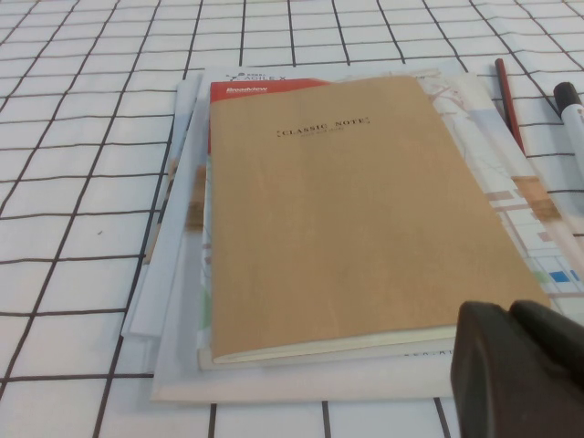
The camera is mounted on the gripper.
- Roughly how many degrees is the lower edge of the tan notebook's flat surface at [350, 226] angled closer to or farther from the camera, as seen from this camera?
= closer by 48 deg
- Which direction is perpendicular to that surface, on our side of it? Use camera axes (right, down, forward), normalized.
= x=-0.05, y=-0.76, z=-0.65
